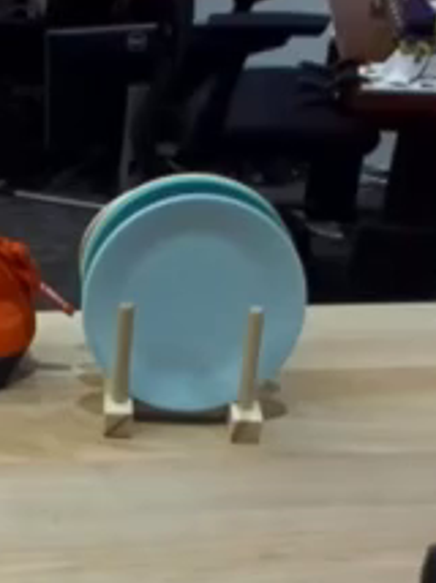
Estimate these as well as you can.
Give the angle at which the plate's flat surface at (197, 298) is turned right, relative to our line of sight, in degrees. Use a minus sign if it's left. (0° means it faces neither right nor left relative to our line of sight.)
6
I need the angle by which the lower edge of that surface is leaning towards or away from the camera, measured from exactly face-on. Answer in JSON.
{"direction": "away", "degrees": 15}
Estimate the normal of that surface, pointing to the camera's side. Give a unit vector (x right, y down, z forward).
(0.12, 0.25, -0.96)
